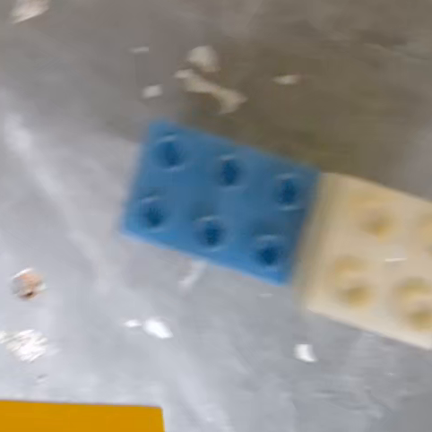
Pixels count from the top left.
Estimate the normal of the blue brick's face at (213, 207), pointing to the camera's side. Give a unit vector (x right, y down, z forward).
(0.08, 0.13, -0.99)
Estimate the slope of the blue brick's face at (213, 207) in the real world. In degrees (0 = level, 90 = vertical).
6°
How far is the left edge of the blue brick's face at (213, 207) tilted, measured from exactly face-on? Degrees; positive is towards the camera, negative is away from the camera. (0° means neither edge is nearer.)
4
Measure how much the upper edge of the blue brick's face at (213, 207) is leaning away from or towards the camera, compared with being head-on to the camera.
towards by 7°
